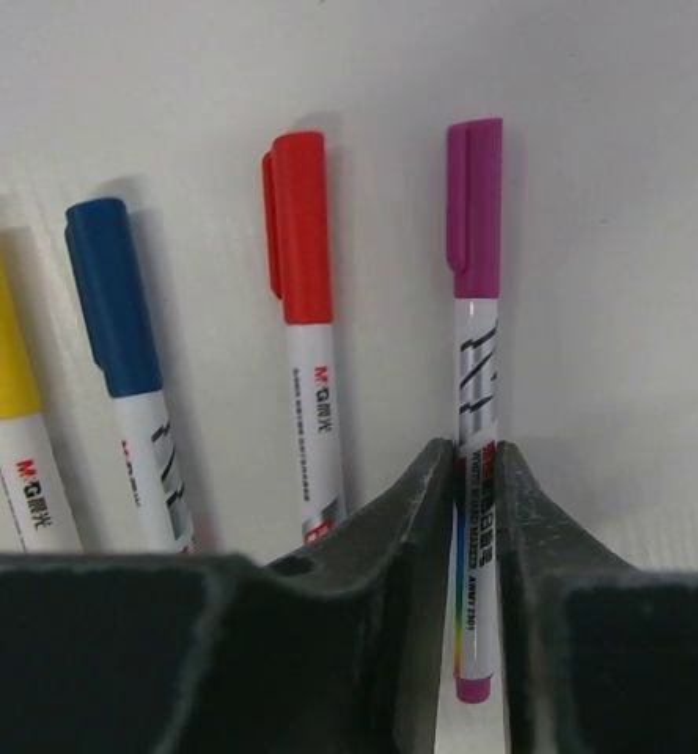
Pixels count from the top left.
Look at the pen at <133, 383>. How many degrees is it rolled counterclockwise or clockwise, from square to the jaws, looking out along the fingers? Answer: CCW by 12°.
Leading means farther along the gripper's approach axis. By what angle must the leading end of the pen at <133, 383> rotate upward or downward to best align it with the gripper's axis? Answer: Turn it down by 48°.
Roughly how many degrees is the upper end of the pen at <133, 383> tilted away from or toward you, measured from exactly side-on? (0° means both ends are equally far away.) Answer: Toward by 2°.
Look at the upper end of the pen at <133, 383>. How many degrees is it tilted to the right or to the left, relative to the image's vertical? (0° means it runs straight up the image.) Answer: Left by 13°.
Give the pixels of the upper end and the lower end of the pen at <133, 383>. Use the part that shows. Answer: <90, 199> and <175, 556>
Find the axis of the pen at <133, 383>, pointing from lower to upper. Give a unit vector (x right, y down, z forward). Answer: (-0.18, -0.98, -0.08)
